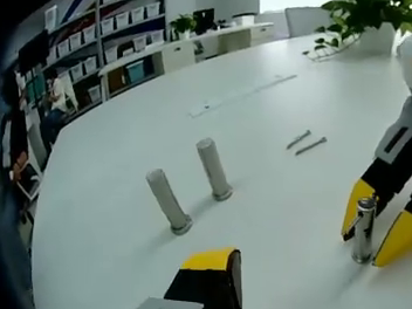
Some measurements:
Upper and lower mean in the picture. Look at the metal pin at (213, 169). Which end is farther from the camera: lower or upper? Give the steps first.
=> Ends: upper (204, 139); lower (225, 199)
Axis, lower to upper (right, down, forward): (-0.29, -0.83, -0.47)
Result: the lower end
